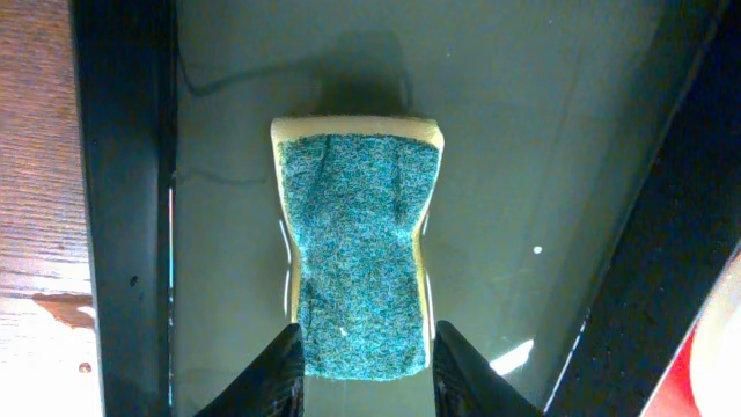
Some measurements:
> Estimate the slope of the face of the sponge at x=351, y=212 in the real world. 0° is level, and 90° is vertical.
3 degrees.
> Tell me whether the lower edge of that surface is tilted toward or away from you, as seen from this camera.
Away.
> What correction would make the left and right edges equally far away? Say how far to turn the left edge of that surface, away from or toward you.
Turn it 3 degrees toward me.
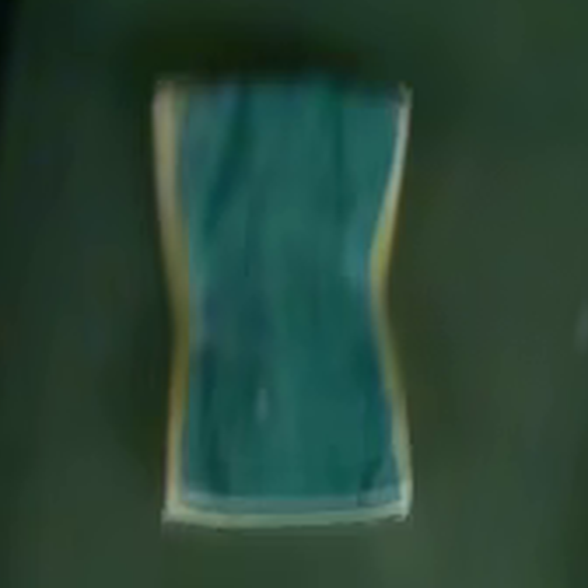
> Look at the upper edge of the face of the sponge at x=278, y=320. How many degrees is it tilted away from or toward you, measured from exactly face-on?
5 degrees away.
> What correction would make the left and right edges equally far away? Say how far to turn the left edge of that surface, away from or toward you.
0 degrees.
